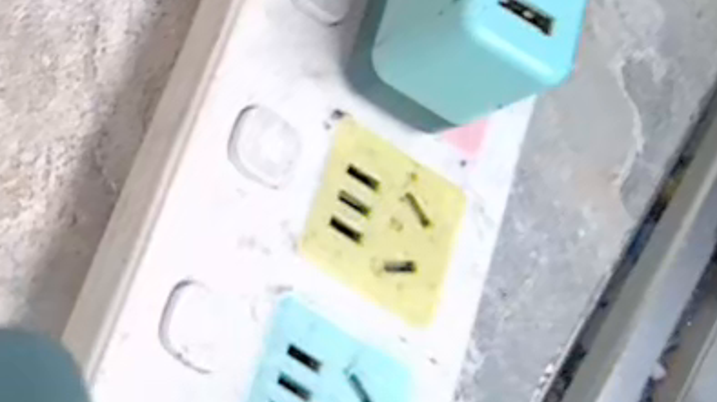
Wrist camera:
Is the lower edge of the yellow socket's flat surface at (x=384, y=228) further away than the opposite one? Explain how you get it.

Normal (right, down, forward): [0.52, -0.16, -0.84]
Result: no

